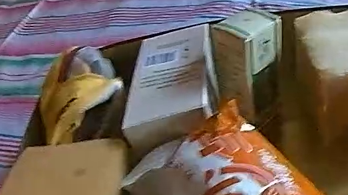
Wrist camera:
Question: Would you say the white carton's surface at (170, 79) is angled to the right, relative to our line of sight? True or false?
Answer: false

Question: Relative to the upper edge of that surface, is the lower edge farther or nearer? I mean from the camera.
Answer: nearer

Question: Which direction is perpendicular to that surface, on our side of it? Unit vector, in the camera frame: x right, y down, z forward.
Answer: [-0.28, -0.78, -0.56]

